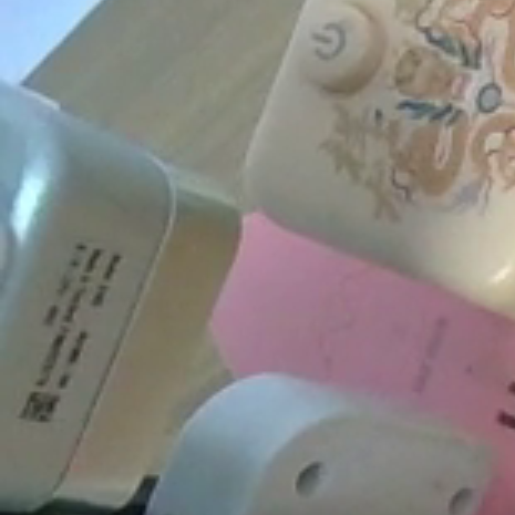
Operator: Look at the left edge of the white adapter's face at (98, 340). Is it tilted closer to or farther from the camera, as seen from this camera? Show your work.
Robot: Normal (right, down, forward): (0.59, 0.32, -0.74)
Result: closer
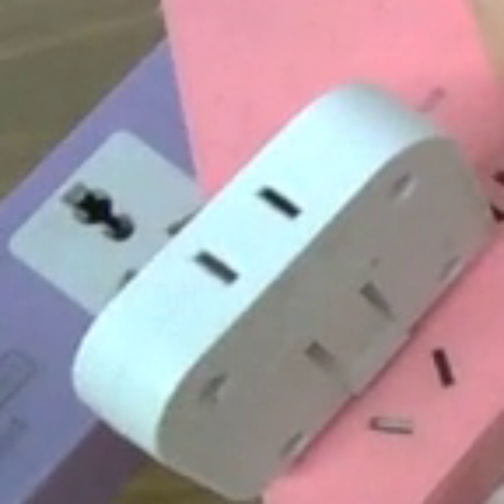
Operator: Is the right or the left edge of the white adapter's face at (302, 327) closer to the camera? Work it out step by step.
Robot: Normal (right, down, forward): (0.68, 0.55, -0.48)
Result: left
